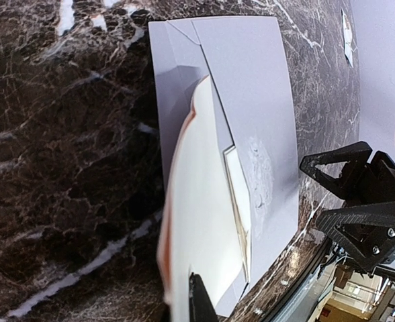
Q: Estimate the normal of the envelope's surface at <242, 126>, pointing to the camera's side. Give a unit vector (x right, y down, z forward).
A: x=0.68, y=0.15, z=-0.71
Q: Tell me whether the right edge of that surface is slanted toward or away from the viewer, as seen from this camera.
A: away
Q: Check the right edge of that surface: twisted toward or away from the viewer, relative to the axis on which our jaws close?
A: away
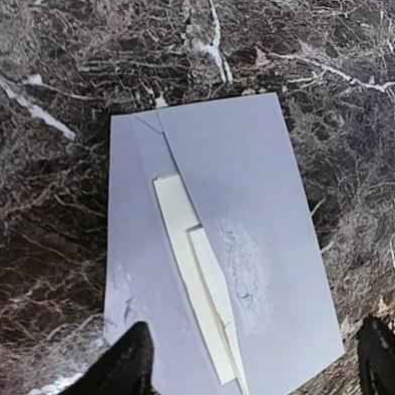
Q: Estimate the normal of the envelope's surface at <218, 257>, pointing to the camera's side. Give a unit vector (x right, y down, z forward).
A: x=0.40, y=-0.07, z=-0.92
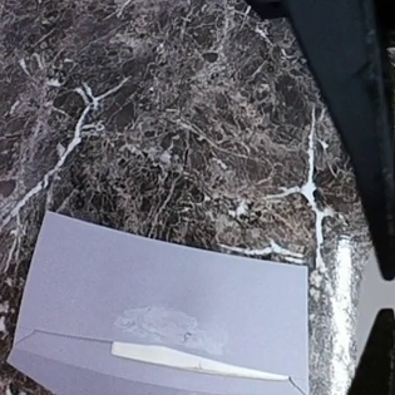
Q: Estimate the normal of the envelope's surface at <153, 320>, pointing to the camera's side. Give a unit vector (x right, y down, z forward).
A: x=0.08, y=-0.44, z=-0.89
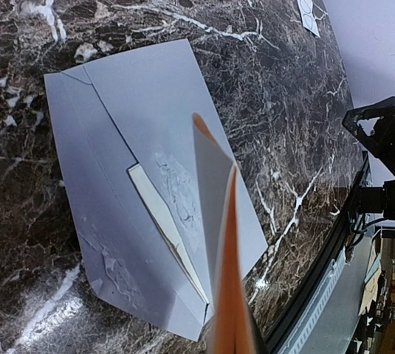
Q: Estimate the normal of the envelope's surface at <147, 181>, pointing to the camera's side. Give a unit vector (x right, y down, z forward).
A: x=0.65, y=-0.04, z=-0.76
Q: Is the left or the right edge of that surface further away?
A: right
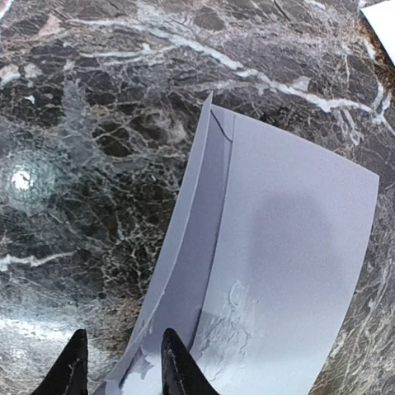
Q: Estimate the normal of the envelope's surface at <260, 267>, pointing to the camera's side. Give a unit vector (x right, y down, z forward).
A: x=0.20, y=-0.05, z=-0.98
